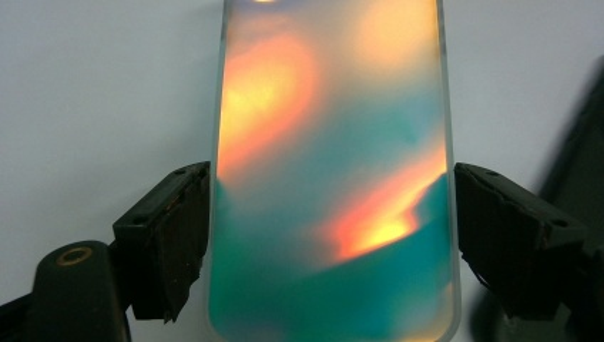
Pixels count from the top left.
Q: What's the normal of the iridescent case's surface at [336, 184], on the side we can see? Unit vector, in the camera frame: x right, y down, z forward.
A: x=0.00, y=-0.13, z=-0.99
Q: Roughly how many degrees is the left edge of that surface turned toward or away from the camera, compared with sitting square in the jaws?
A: 0°
